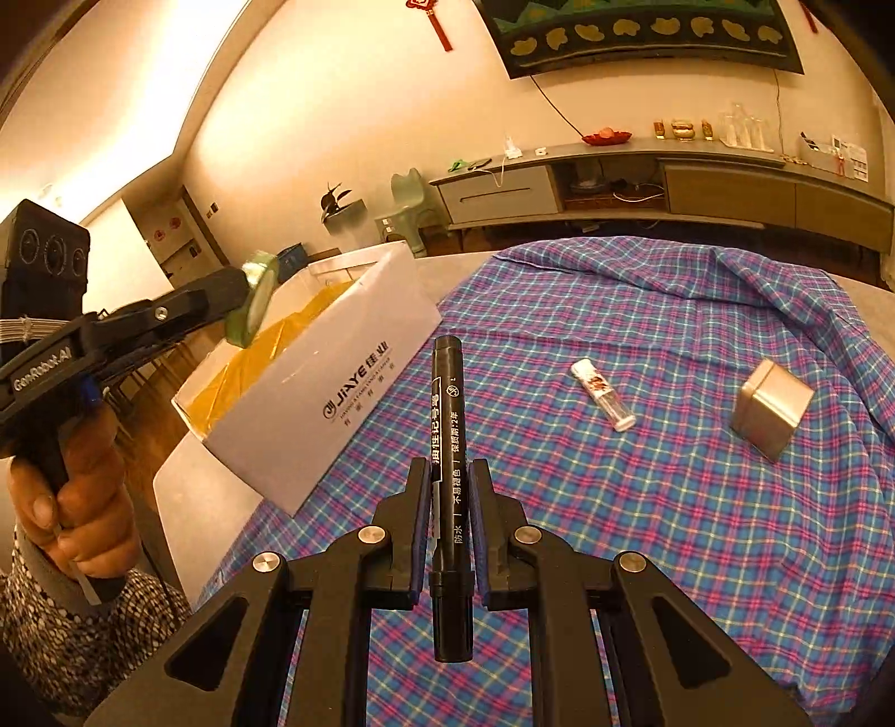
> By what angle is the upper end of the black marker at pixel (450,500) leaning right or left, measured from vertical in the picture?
left by 1°
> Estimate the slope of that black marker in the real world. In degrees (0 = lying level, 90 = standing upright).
14°
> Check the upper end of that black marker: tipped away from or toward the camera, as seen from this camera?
away
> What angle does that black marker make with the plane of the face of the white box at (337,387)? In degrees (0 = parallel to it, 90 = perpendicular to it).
26°
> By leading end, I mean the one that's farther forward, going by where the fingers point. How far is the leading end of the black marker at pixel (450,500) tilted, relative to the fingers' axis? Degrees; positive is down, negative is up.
-41
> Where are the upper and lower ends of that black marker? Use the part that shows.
(445,335) and (454,662)
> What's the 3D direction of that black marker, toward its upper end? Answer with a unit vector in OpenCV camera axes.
(-0.02, -0.80, 0.59)
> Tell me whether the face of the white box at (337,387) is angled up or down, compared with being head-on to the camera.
down
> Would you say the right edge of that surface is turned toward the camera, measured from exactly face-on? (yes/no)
no
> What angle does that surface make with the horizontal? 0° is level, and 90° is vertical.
89°
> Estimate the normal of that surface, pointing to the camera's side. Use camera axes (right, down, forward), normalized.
(0.81, 0.10, -0.58)
